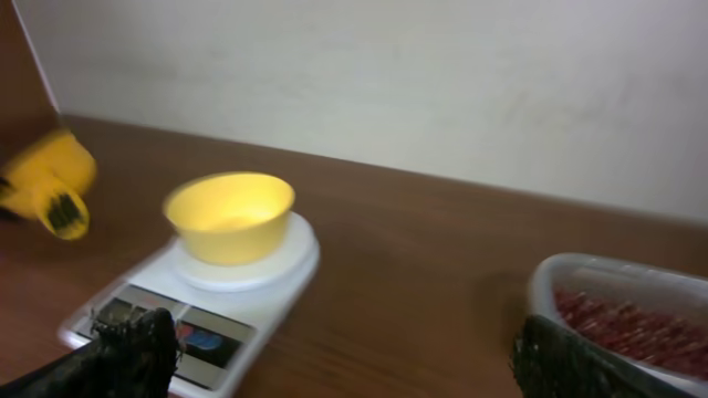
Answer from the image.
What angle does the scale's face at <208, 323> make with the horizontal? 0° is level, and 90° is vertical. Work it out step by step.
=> Normal (right, down, forward): x=0.01, y=-0.84, z=-0.55
Up: x=0.04, y=-0.88, z=-0.47
Result: 5 degrees
